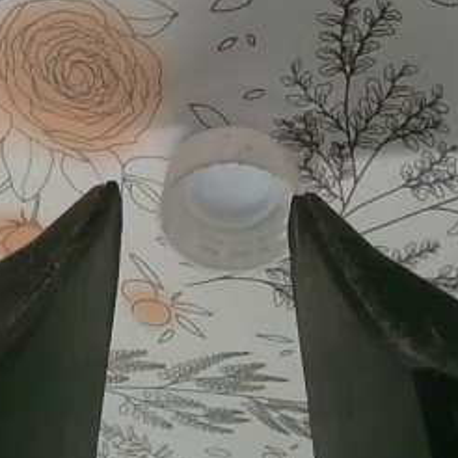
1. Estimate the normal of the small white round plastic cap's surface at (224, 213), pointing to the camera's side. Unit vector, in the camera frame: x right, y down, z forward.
x=-0.02, y=0.65, z=-0.76
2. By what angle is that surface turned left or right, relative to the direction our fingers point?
2° left
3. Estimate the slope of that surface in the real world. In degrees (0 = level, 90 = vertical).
7°
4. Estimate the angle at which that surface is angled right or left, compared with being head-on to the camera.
2° left
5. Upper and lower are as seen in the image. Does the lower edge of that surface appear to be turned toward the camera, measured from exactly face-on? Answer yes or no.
no
